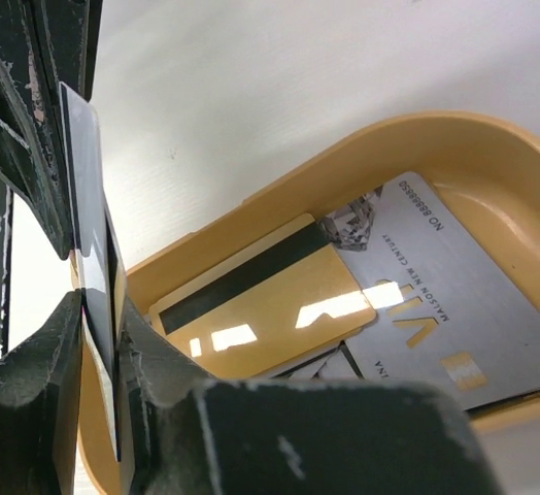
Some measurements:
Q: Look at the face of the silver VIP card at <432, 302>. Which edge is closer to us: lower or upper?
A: lower
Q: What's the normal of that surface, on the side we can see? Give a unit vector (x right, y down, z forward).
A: (-0.32, -0.35, -0.88)
